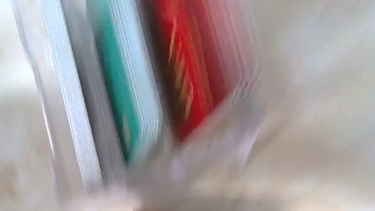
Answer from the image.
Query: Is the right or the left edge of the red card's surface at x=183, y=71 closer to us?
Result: Right
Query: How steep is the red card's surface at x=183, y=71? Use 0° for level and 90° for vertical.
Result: 26°
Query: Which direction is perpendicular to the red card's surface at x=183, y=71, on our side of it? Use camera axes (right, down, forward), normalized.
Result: (-0.73, -0.02, -0.68)
